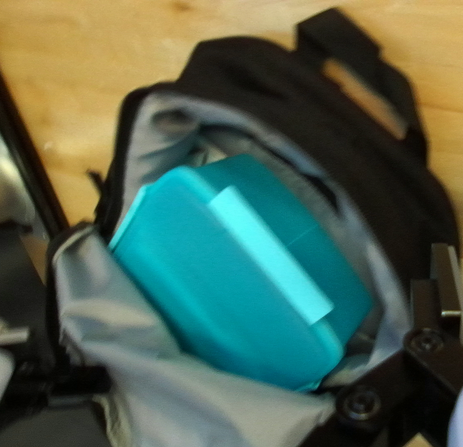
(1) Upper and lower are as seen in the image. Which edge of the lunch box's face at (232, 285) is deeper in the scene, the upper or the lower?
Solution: Lower.
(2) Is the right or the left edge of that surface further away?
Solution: Left.
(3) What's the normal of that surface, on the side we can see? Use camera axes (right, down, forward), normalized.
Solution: (-0.66, 0.39, -0.65)
